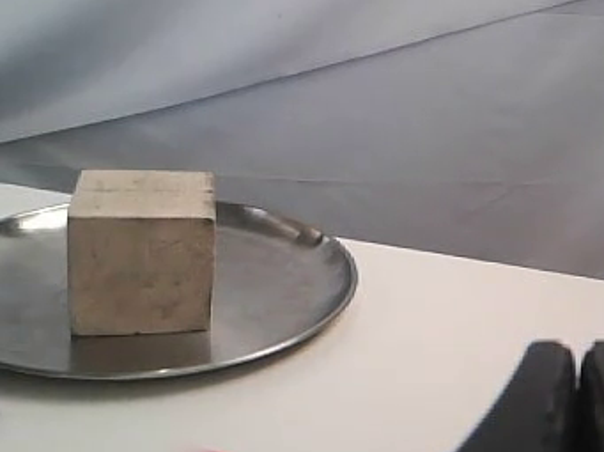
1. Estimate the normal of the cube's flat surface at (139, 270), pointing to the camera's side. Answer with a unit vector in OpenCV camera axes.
(0.10, 0.40, -0.91)
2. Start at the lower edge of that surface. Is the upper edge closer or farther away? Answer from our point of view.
Closer.
